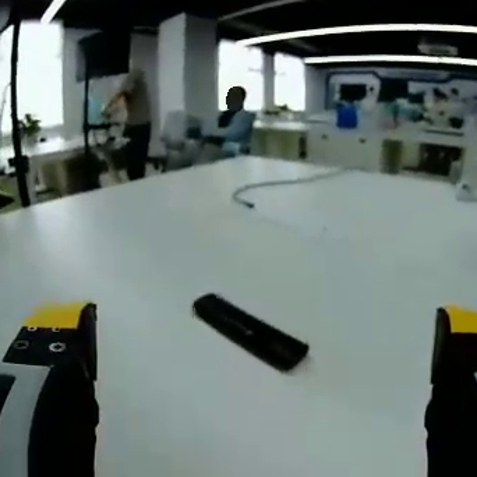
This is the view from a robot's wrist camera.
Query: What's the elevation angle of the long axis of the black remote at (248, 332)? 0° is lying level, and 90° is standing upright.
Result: 1°
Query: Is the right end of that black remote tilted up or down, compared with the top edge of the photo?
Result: Down
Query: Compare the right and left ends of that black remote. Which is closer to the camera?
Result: The right end
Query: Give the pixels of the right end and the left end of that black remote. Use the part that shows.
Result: (301, 362) and (196, 299)
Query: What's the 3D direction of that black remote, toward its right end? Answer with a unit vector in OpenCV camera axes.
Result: x=0.71, y=0.30, z=-0.64
